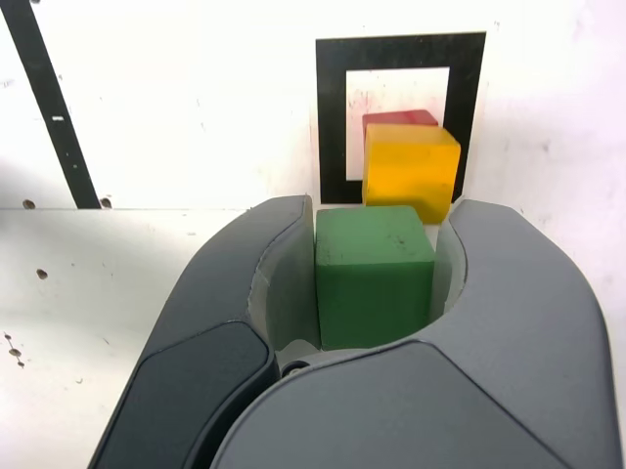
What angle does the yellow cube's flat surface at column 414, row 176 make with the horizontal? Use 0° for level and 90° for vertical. 8 deg
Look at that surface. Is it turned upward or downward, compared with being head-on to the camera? downward
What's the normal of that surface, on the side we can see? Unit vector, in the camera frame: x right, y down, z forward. [-0.08, 0.35, -0.93]
